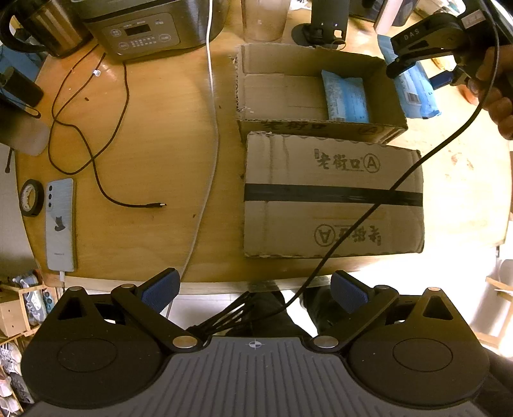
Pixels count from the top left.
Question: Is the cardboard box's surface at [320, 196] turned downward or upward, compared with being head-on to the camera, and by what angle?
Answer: 9 degrees upward.

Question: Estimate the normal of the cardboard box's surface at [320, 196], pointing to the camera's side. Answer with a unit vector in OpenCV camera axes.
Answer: (0.05, -0.10, -0.99)

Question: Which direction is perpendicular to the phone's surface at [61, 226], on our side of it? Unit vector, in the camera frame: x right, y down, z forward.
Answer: (0.04, -0.09, -0.99)

